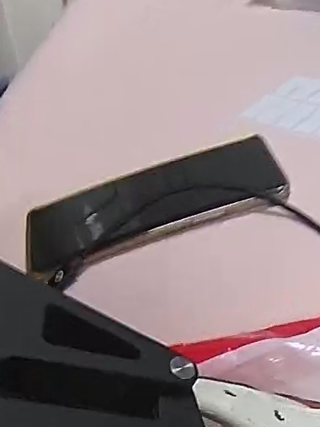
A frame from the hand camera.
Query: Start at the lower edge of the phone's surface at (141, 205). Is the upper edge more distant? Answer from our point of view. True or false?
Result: True
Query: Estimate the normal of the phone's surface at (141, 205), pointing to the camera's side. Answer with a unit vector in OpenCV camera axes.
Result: [-0.23, -0.79, -0.57]
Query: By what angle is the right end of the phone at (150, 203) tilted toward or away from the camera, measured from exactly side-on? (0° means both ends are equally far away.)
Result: Away by 3 deg
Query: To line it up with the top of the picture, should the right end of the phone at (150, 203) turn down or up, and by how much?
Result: Turn it down by 20 deg
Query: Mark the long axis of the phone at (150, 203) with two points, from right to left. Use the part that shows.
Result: (282, 159) and (23, 256)
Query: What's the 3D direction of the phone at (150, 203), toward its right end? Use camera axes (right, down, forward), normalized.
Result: [0.95, -0.32, 0.05]
